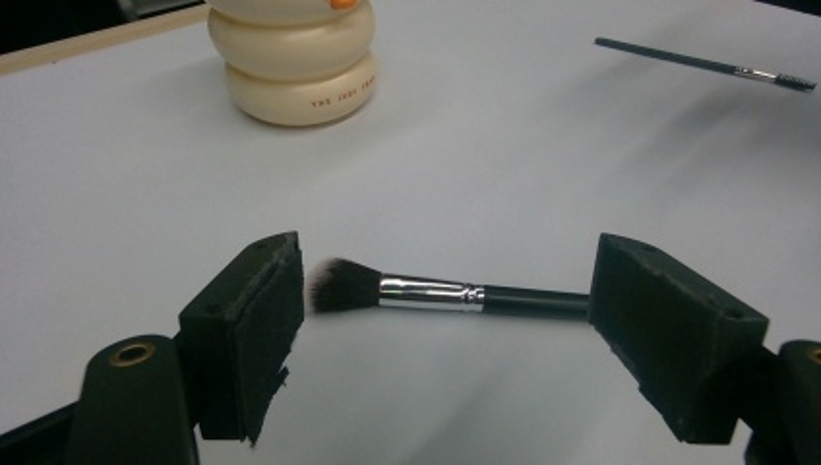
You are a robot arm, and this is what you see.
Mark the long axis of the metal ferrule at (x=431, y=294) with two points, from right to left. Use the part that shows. (x=483, y=299) and (x=379, y=289)
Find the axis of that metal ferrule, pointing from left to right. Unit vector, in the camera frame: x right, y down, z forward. (0.99, 0.10, 0.05)
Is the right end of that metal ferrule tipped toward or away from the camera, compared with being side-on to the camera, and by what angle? Away by 6 deg
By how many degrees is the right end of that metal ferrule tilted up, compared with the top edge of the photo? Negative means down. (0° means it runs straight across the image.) -5
